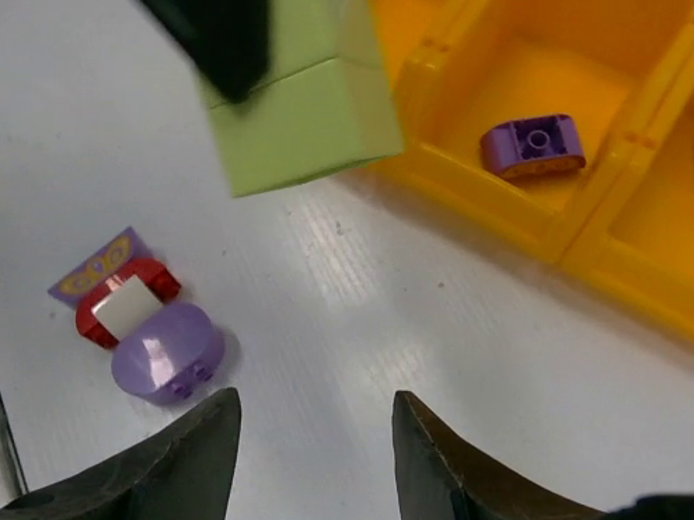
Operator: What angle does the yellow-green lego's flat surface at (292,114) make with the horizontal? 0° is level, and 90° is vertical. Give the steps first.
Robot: Normal (right, down, forward): x=-0.30, y=0.14, z=-0.94
Up: x=-0.03, y=-0.40, z=-0.92
Result: 35 deg
